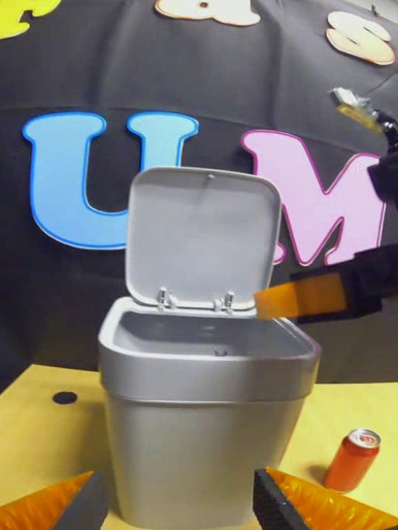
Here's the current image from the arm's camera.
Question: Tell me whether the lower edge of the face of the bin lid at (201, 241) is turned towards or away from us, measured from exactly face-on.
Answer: Away from us.

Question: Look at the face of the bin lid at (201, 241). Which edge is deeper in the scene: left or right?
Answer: The right edge.

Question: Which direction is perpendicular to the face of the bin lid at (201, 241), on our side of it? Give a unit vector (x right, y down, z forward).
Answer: (0.14, 0.22, -0.97)

